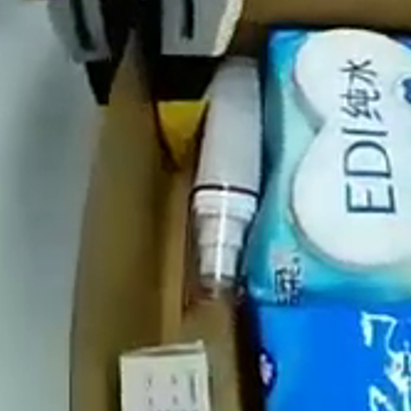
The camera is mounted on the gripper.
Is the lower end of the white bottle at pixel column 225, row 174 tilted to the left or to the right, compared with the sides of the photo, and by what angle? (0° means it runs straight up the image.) To the left by 6°.
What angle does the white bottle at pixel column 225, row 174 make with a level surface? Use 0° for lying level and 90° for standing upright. 1°.
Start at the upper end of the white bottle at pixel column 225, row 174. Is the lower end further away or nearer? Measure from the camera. Nearer.
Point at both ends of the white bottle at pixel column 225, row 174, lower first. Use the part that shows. column 216, row 291 and column 241, row 58
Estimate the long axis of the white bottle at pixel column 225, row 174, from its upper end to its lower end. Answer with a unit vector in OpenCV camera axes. (-0.08, 0.88, -0.47)
